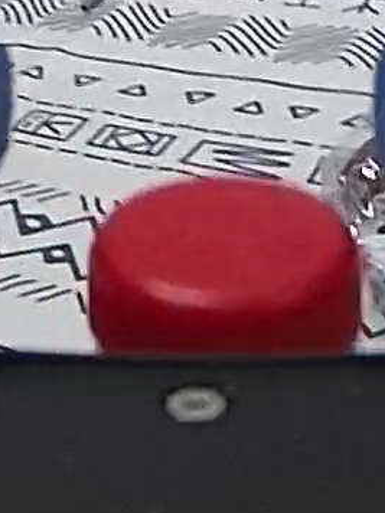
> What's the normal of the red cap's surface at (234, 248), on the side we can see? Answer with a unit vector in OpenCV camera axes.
x=-0.05, y=-0.75, z=-0.67
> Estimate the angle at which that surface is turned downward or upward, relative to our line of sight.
49° upward
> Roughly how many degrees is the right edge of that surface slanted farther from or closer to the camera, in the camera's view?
3° closer to the camera
